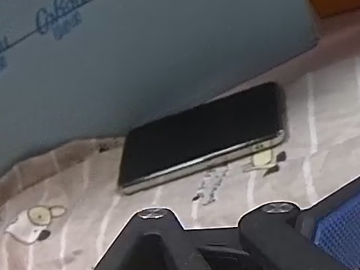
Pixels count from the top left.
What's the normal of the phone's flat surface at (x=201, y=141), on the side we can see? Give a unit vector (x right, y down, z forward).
(-0.43, -0.71, -0.55)
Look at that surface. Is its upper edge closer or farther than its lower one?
Farther.
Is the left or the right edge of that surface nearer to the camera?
The right edge.
